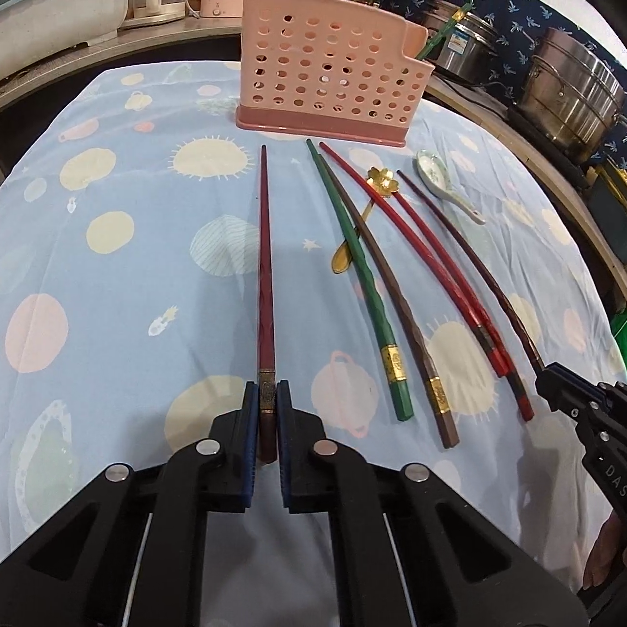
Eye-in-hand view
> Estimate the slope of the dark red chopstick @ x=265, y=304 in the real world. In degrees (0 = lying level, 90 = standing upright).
4 degrees
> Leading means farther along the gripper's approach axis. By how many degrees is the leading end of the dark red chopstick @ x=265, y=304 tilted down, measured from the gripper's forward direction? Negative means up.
-43
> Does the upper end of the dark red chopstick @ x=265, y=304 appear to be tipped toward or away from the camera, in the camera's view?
away
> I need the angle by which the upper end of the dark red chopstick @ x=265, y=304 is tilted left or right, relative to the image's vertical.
left by 1 degree
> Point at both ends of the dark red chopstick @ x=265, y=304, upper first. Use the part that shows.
x=263, y=145 and x=267, y=462
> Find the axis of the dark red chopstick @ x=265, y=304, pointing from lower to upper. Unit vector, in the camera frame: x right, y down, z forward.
x=-0.09, y=-0.85, z=0.52
